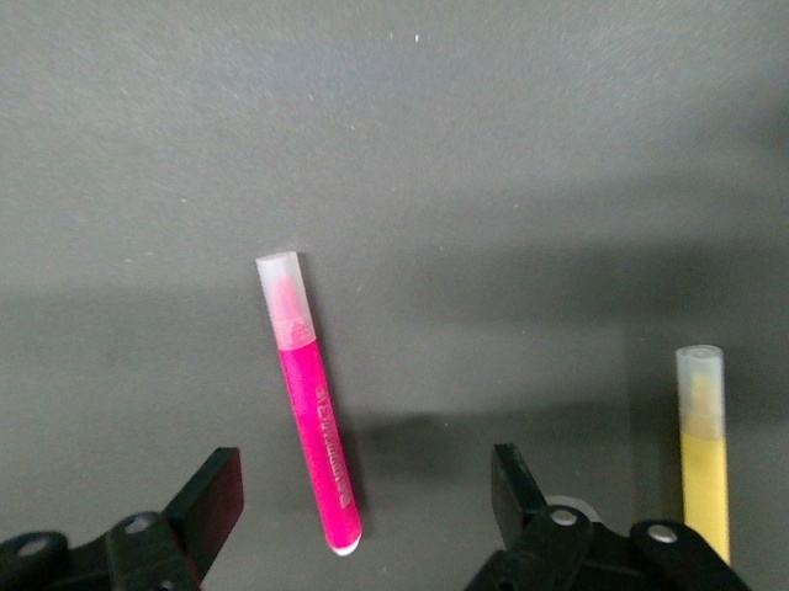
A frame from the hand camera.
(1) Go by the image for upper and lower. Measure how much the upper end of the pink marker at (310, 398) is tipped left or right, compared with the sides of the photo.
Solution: 14 degrees left
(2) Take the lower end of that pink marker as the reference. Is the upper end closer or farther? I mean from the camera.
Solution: closer
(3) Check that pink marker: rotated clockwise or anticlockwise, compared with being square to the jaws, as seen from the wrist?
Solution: anticlockwise
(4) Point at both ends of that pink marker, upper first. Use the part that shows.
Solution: (275, 254) and (348, 554)
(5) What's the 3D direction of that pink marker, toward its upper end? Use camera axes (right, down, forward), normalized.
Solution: (-0.18, -0.96, -0.21)
